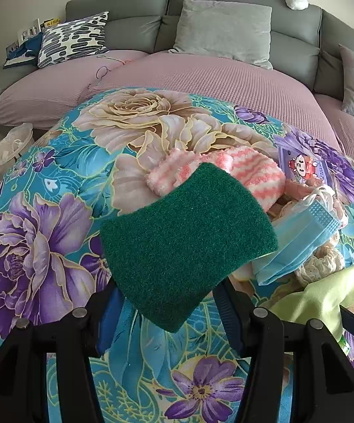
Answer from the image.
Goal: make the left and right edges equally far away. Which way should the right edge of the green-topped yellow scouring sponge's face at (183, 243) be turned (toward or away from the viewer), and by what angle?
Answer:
turn it toward the viewer by 5°
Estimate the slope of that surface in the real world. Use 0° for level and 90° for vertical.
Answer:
8°
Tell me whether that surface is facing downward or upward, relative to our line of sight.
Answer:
up
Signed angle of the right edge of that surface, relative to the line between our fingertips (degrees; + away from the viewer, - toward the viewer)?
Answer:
-1
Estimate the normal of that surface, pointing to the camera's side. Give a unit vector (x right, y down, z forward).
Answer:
(0.04, -0.40, -0.92)
